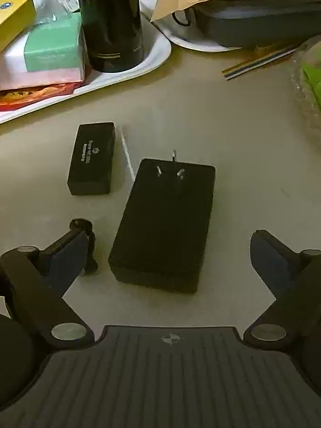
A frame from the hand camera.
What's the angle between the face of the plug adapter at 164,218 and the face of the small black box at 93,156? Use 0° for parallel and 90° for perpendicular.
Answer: 2 degrees
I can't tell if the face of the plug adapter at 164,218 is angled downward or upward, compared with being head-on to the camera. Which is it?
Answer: upward
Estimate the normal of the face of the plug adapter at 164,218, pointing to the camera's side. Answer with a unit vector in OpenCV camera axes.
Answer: [-0.10, -0.52, -0.85]
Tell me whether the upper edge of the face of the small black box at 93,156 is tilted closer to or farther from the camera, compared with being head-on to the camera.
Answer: farther from the camera
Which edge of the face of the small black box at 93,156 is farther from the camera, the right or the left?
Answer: the left edge
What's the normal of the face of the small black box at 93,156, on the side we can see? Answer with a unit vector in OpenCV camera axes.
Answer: [-0.08, -0.50, -0.86]
